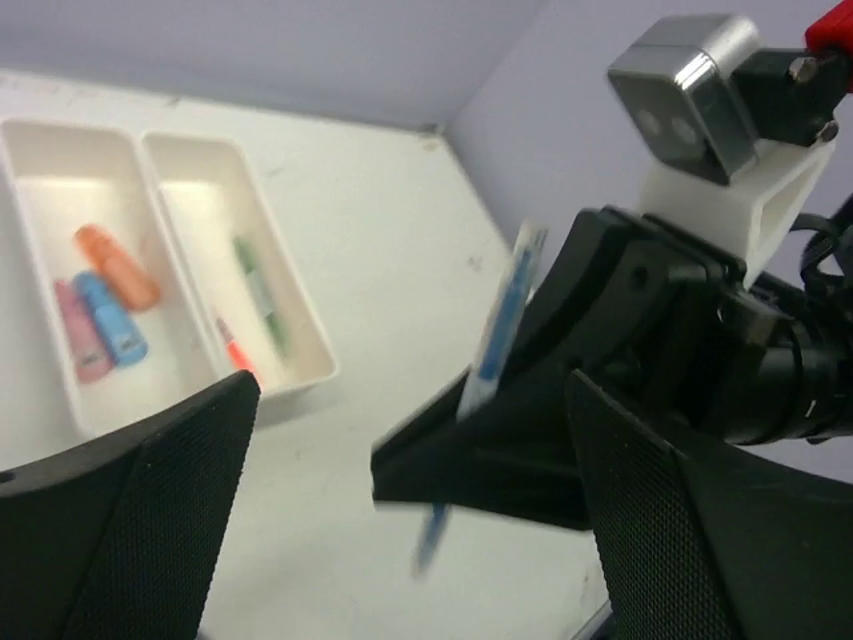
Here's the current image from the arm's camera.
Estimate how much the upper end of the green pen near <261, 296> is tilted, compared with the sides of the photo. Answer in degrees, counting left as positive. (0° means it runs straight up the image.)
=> 23
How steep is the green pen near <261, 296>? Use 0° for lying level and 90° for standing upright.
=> 0°
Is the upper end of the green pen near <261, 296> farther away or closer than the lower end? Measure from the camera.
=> farther away
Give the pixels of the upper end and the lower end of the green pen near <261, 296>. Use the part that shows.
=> <237, 236> and <285, 354>
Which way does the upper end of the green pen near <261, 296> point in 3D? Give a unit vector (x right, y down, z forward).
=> x=-0.44, y=-0.86, z=0.28
